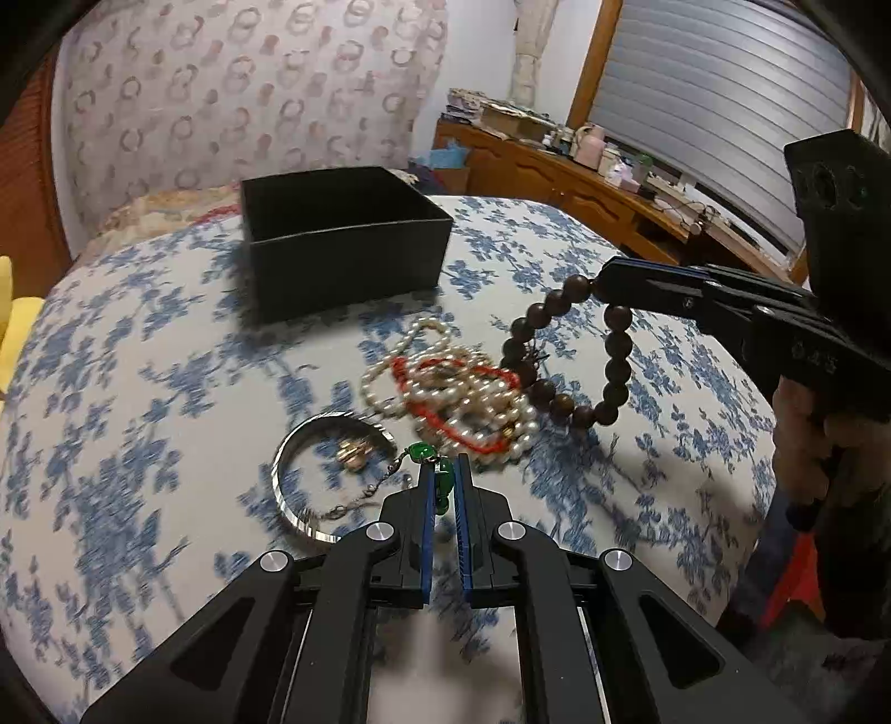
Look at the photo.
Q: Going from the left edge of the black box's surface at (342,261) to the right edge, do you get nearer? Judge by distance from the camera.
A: no
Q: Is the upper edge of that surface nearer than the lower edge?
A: yes
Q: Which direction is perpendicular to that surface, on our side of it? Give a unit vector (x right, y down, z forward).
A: x=0.50, y=0.71, z=-0.50
